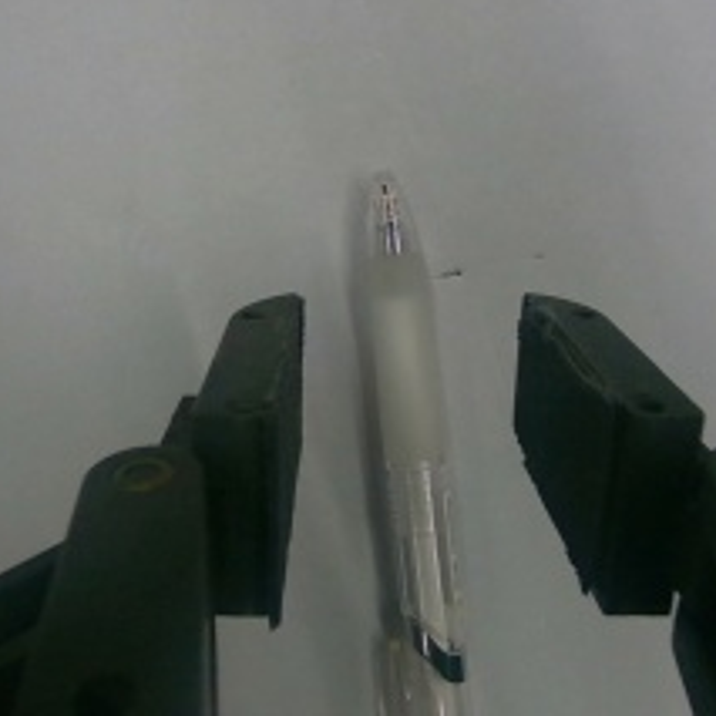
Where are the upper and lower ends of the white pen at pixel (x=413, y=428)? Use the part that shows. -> (x=386, y=175) and (x=442, y=711)
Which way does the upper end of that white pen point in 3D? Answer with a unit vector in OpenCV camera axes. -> [-0.10, -0.99, -0.07]
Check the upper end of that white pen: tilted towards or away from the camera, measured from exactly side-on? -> towards the camera
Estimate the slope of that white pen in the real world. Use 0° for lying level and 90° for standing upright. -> 2 degrees
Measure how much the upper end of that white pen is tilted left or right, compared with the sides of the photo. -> left by 6 degrees
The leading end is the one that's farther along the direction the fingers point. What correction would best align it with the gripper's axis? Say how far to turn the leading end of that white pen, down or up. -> turn it down by 72 degrees
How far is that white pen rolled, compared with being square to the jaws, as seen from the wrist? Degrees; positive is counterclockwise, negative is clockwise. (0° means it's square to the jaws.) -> 7
